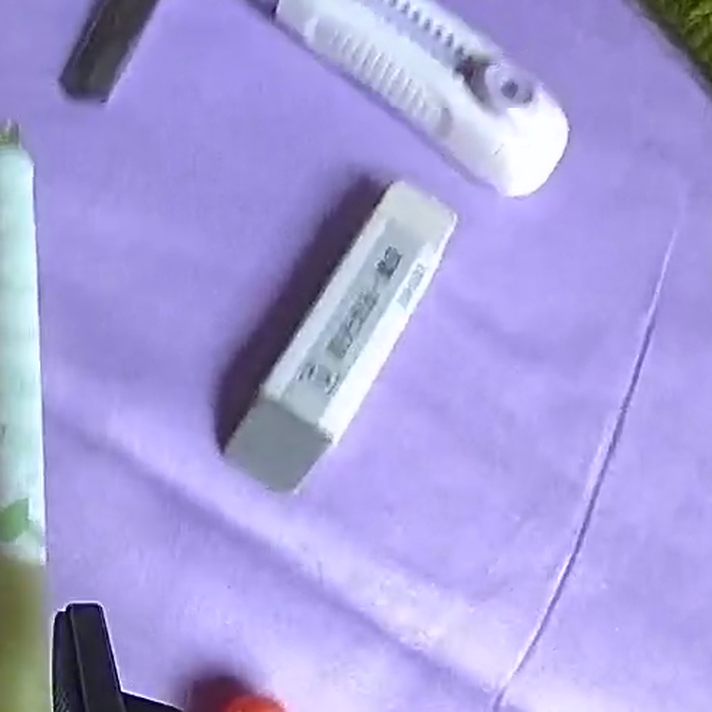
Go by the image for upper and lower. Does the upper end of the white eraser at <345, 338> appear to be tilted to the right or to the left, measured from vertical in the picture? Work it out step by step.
Ends: upper <429, 195>; lower <255, 478>
Result: Right
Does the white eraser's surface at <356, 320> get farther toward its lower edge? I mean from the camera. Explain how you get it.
Normal (right, down, forward): [0.32, -0.36, -0.87]
Result: No
